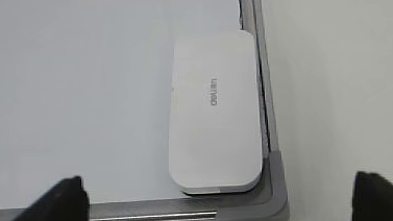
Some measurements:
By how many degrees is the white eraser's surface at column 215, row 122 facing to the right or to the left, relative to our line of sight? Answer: 5 deg left.
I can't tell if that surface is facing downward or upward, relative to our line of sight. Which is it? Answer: Up.
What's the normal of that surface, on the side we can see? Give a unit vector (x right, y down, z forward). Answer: (-0.11, -0.57, -0.82)
